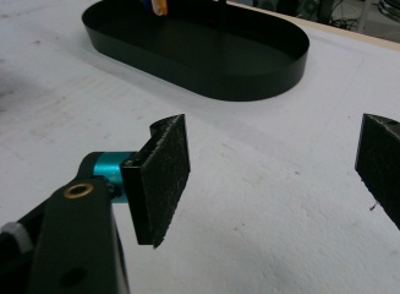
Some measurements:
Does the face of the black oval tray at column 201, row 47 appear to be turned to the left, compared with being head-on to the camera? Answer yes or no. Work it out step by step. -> Normal (right, down, forward): [-0.12, -0.67, -0.73]
Result: yes
